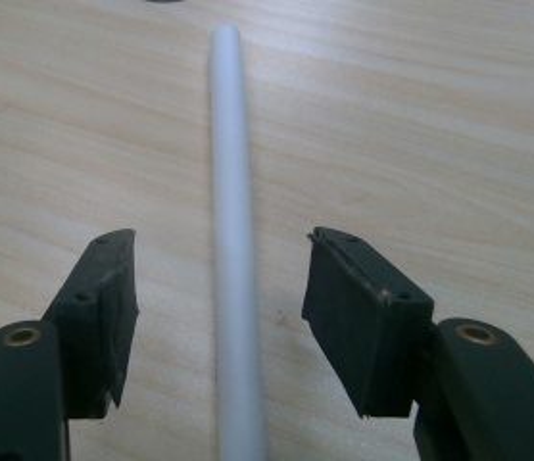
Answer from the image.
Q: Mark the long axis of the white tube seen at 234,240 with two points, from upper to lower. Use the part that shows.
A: 224,25 and 244,460
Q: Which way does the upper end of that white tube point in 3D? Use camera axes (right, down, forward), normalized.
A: [-0.07, -0.92, 0.39]
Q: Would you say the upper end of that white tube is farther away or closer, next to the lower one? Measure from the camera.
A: Farther away
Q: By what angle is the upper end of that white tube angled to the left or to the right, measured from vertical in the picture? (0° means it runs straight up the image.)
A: 3° left
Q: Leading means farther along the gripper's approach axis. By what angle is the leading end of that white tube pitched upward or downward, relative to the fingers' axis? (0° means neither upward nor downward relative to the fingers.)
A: 48° up
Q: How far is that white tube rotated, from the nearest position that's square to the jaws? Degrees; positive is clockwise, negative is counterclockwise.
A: 0
